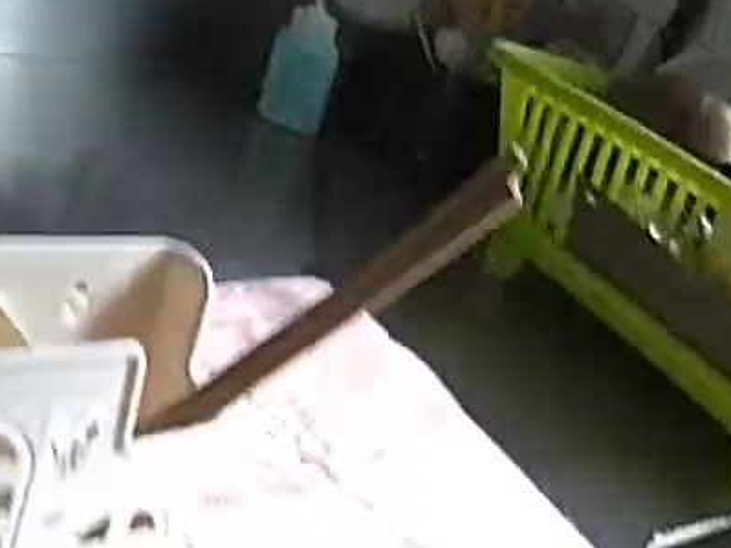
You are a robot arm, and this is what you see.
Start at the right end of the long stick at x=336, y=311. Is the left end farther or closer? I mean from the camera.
Farther

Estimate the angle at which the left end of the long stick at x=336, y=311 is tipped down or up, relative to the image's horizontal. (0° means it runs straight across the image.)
35 deg down

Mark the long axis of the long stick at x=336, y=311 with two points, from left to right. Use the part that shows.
x=145, y=441 and x=522, y=177

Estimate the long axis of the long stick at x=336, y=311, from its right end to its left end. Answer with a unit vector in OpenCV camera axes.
x=-0.80, y=0.55, z=0.25

